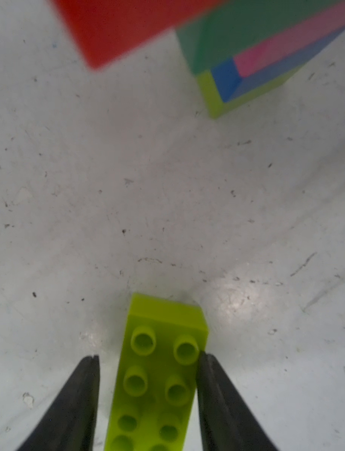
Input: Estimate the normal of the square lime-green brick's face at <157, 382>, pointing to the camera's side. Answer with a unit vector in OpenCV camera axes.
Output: (0.06, 0.05, -1.00)
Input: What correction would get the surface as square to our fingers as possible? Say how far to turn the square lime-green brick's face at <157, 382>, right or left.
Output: Turn it 2 deg right
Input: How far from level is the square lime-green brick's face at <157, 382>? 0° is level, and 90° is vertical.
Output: 5 deg
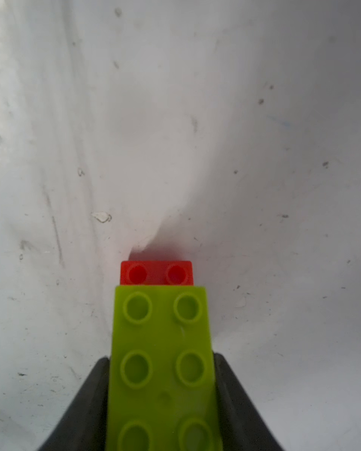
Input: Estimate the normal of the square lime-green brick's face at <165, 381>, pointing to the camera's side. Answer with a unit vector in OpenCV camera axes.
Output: (0.11, -0.39, -0.92)
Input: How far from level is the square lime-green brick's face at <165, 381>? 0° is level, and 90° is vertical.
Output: 62 deg
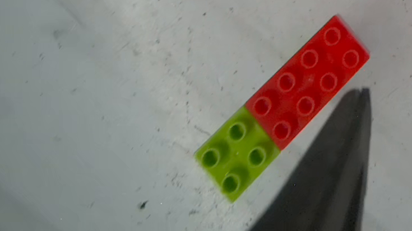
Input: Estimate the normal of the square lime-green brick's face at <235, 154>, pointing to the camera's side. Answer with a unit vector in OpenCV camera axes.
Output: (-0.31, 0.22, -0.93)
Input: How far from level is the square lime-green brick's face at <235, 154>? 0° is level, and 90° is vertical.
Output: 3 deg
